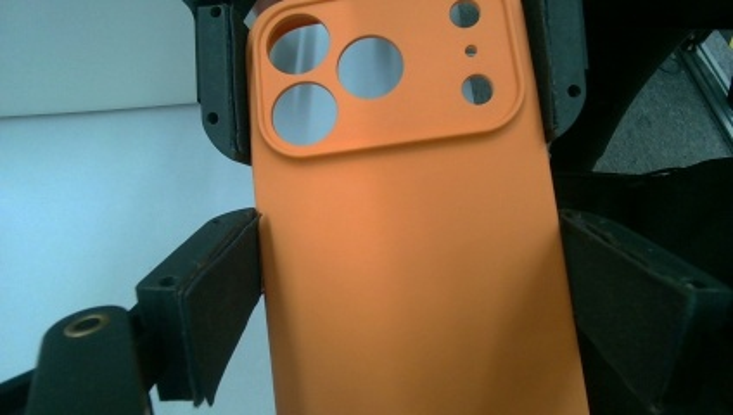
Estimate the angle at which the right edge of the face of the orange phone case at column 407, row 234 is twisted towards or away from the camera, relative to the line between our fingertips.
towards by 3°

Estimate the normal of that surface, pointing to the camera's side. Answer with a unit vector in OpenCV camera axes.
x=-0.06, y=-0.09, z=-0.99

